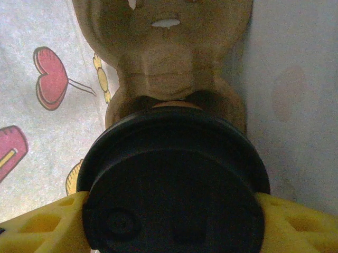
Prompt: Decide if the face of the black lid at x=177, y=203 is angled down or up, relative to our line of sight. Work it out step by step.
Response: Normal (right, down, forward): x=-0.03, y=0.30, z=-0.95
Result: Down

